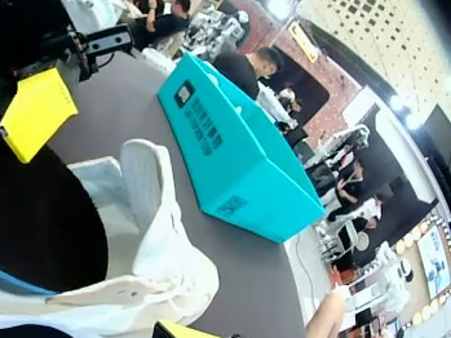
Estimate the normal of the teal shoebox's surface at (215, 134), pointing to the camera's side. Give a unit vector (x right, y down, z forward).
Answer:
[-0.61, -0.33, -0.72]
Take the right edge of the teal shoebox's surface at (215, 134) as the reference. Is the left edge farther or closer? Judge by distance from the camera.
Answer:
farther
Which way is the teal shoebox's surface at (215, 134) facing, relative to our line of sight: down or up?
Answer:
up
